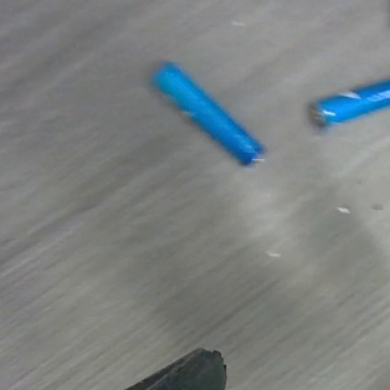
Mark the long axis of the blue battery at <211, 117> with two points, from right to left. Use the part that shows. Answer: <259, 161> and <157, 68>
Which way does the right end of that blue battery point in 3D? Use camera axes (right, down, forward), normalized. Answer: x=0.76, y=0.64, z=0.05
